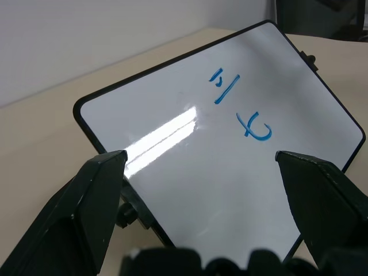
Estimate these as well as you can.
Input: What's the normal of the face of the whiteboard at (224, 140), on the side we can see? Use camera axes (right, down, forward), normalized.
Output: [0.37, -0.36, -0.86]
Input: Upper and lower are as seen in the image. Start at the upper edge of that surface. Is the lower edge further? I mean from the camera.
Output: No
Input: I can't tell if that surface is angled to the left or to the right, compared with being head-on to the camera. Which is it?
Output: Right
